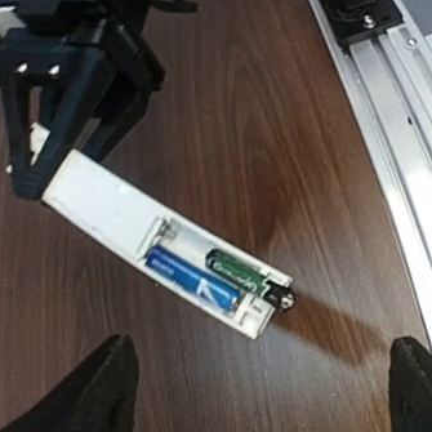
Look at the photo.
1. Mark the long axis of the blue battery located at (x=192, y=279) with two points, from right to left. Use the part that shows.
(x=238, y=304) and (x=148, y=253)
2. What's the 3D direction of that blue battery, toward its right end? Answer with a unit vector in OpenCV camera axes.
x=0.86, y=0.44, z=-0.26
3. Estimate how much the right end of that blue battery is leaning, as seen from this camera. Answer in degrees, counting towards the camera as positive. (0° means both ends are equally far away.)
14
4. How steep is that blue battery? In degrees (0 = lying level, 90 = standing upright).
15°
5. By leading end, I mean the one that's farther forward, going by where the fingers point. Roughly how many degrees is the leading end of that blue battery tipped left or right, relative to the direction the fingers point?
Left by 66°
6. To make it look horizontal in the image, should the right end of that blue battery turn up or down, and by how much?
Turn it up by 29°
